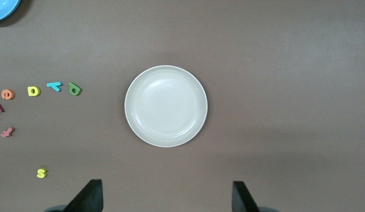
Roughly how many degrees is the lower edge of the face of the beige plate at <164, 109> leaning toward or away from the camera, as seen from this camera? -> away from the camera by 8°
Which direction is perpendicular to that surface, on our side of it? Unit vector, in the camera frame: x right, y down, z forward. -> [-0.01, 0.12, -0.99]
